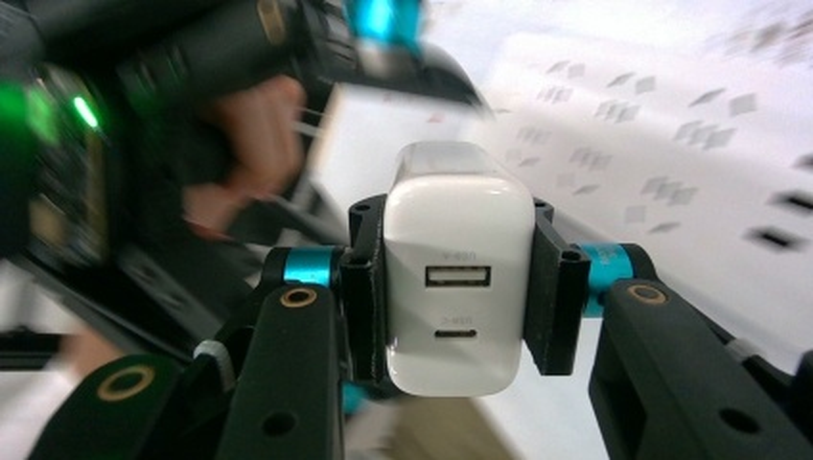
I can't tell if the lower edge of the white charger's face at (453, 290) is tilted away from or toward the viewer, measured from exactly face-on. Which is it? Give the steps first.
Normal (right, down, forward): (-0.01, 0.27, -0.96)
Result: Away from the viewer.
